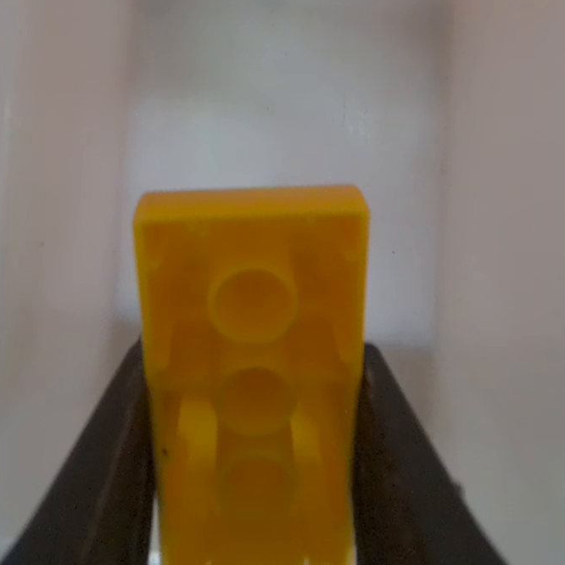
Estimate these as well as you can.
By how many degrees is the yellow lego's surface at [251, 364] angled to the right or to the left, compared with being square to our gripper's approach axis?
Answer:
right by 1 degree
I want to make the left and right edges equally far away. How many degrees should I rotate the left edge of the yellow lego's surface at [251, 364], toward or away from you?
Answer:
turn it away from me by 2 degrees
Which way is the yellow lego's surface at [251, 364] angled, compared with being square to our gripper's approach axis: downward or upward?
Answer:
up
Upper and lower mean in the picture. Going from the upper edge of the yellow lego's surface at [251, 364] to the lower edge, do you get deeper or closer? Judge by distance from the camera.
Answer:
deeper
